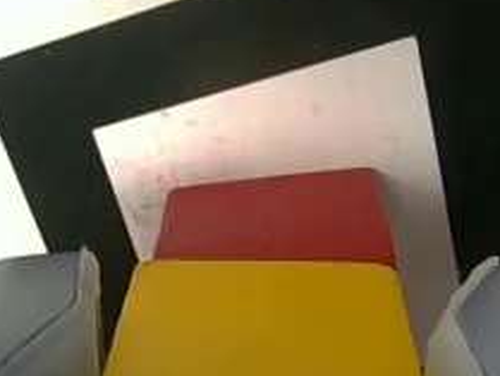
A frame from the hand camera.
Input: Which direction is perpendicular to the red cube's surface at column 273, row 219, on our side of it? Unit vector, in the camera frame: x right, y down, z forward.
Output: x=-0.10, y=-0.92, z=-0.39
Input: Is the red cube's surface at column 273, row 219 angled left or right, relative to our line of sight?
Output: Left.
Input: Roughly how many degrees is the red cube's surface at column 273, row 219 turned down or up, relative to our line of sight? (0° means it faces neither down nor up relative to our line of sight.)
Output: 65 deg up.
